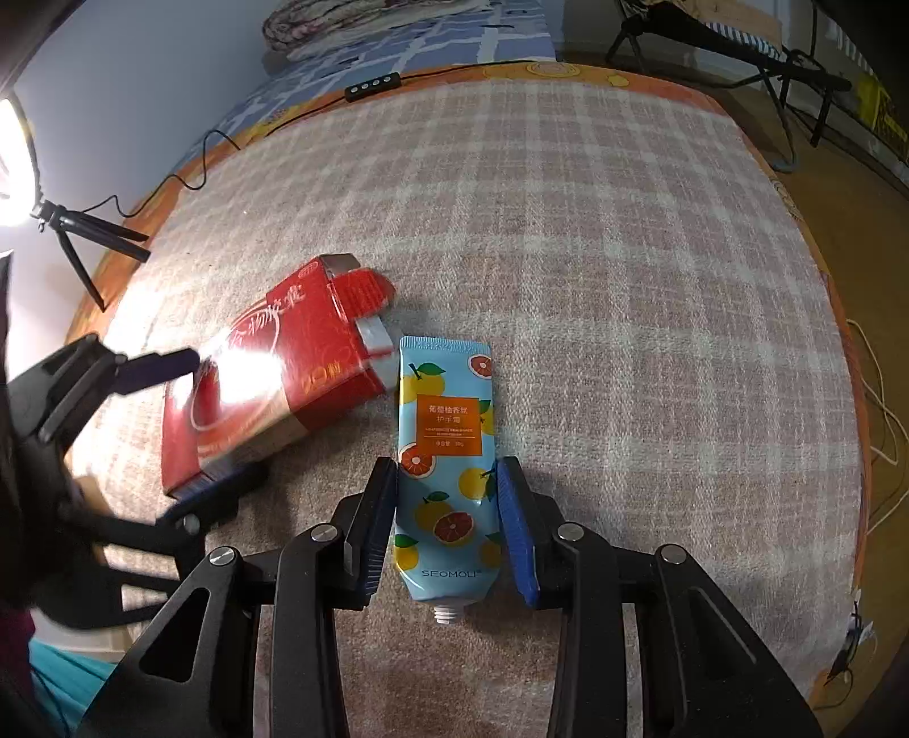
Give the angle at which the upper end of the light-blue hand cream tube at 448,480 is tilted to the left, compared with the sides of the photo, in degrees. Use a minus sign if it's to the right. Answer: -1
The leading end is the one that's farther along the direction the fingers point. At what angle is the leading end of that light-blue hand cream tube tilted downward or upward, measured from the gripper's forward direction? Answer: up by 51°
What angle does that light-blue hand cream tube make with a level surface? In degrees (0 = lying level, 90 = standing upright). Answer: 3°
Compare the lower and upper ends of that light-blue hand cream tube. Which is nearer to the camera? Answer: lower
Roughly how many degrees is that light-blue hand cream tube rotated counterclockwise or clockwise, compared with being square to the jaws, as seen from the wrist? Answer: CW by 1°
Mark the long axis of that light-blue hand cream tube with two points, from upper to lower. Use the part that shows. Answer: 450,335 and 446,623
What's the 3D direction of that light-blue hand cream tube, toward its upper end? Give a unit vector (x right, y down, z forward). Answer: x=0.00, y=-0.90, z=0.44
